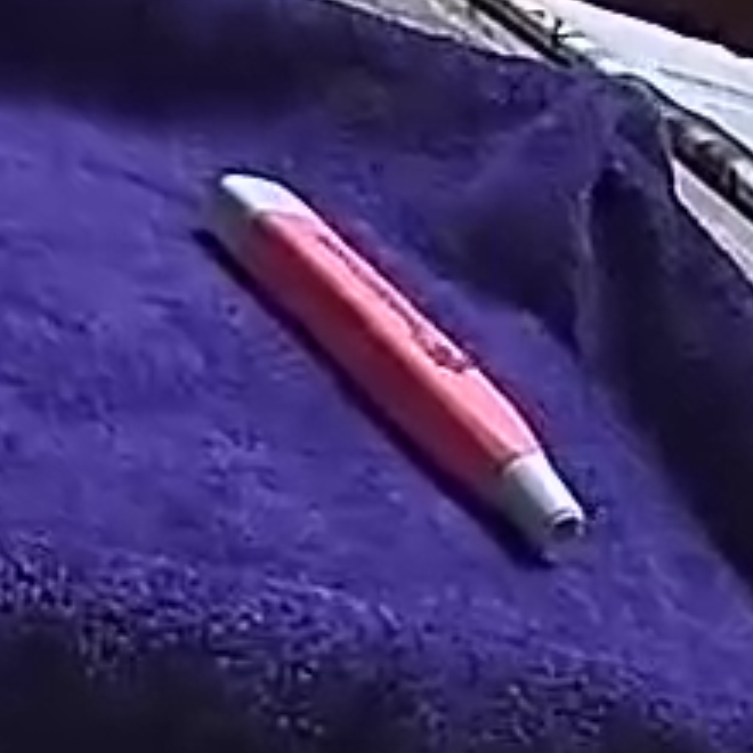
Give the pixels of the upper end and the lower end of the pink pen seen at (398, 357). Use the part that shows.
(217, 183) and (570, 541)
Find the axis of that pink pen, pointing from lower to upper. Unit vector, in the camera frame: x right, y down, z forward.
[-0.57, -0.58, 0.58]
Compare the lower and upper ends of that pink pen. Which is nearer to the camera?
lower
